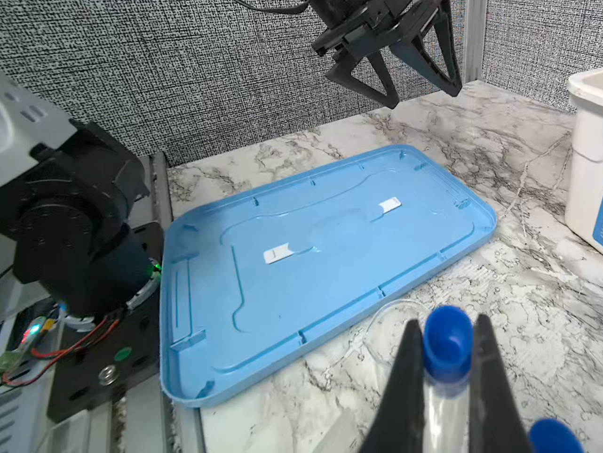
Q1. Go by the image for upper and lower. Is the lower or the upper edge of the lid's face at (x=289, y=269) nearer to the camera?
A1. lower

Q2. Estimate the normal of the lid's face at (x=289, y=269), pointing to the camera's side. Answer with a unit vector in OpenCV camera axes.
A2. x=-0.22, y=-0.75, z=-0.62

